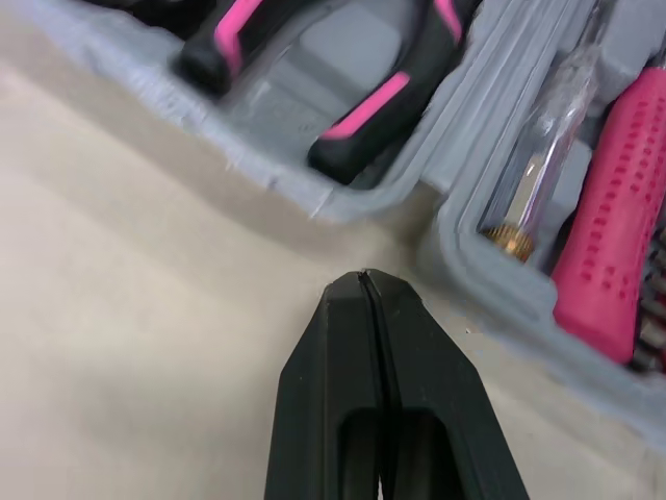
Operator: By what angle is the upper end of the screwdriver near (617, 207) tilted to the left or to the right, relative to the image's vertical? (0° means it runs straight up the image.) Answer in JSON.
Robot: {"direction": "right", "degrees": 13}
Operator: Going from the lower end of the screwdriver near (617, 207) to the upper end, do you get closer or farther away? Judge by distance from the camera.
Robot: Farther away.
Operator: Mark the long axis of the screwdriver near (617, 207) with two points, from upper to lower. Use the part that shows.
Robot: (656, 41) and (584, 353)
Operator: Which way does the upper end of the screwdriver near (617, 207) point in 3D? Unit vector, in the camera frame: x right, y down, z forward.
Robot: (0.45, -0.80, 0.39)
